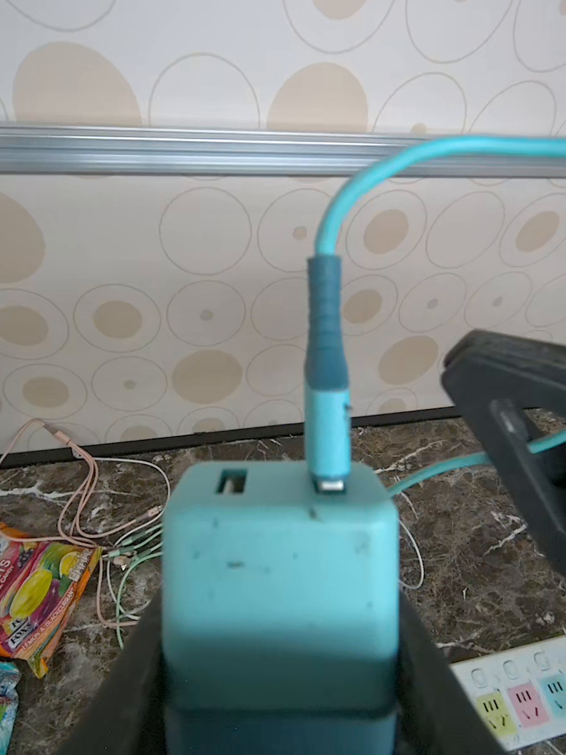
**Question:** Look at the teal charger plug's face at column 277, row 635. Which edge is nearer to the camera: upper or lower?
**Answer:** upper

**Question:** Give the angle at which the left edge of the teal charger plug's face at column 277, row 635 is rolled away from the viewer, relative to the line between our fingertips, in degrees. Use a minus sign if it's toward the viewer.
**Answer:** 1

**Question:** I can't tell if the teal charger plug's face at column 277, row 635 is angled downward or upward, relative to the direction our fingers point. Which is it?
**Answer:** up

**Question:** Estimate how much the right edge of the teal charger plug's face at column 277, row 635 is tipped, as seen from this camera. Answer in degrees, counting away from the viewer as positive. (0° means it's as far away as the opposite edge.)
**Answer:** 0

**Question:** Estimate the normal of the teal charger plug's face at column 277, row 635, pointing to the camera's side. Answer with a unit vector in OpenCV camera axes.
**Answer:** x=0.01, y=0.10, z=-1.00

